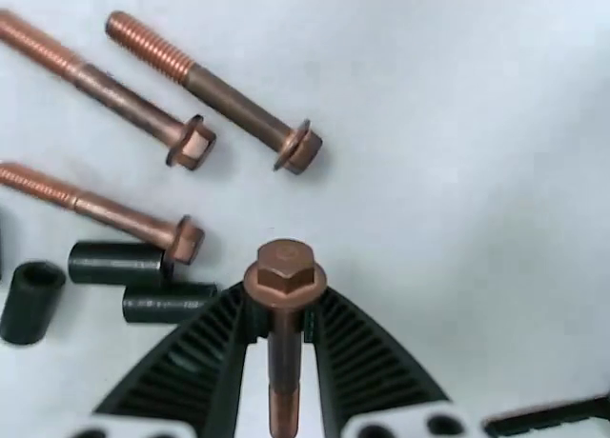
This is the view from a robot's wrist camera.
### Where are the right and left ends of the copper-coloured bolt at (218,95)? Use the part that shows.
(312,159) and (107,19)

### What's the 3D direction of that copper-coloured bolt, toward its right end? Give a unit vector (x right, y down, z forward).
x=0.83, y=0.55, z=0.13

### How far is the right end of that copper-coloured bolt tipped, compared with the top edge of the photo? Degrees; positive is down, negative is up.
34

